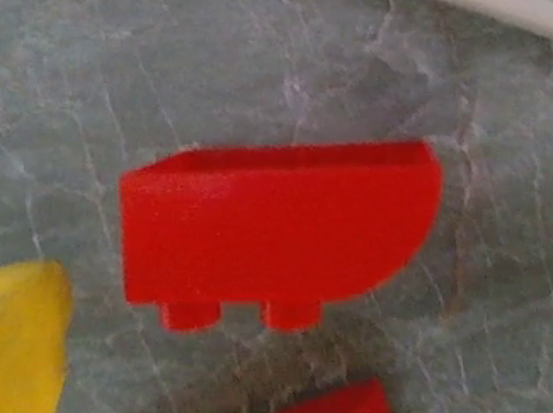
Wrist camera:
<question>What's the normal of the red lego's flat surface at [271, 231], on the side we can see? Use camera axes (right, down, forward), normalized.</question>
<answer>(-0.17, 0.21, -0.96)</answer>
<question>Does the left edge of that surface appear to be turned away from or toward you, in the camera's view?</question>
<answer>Away.</answer>
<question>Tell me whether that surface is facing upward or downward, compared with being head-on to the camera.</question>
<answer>Down.</answer>
